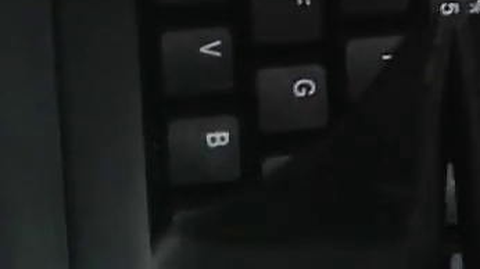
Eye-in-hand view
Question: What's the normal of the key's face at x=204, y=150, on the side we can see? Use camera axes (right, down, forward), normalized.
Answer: [-0.16, 0.25, -0.95]

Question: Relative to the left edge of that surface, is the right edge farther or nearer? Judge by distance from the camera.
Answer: Nearer

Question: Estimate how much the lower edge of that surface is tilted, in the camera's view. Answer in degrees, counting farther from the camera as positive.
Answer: 16

